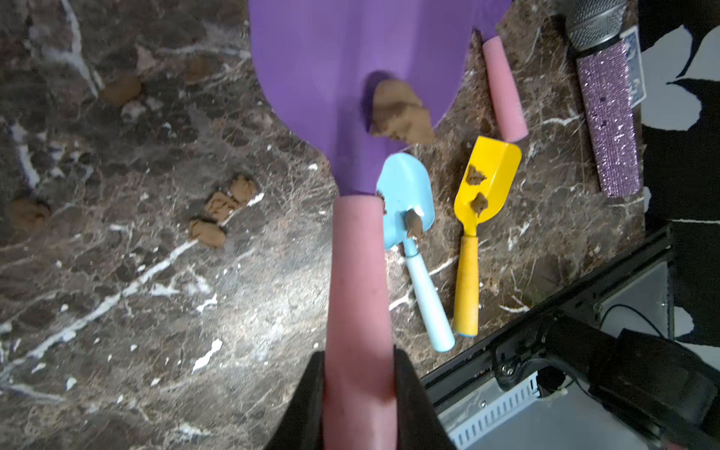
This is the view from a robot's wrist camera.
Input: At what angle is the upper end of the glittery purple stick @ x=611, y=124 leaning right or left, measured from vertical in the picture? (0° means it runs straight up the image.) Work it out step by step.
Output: Ends: upper x=600, y=49; lower x=622, y=196
Result: 9° left
